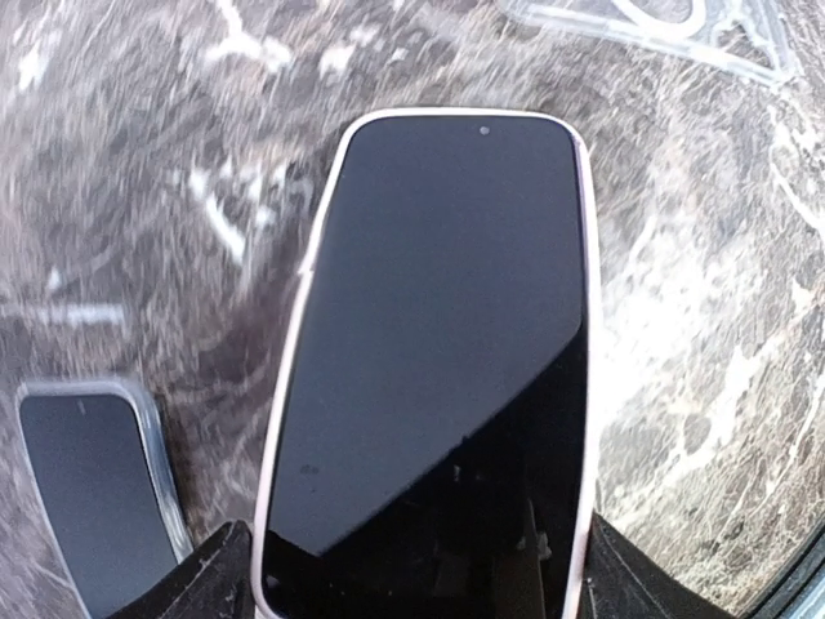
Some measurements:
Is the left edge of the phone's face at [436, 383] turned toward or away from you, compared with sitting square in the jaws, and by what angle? away by 6°
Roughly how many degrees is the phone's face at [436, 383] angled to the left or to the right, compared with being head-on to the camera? left by 3°
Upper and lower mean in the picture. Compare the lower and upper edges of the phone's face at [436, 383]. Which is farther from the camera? upper
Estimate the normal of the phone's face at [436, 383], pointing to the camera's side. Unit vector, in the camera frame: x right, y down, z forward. [-0.10, -0.38, -0.92]
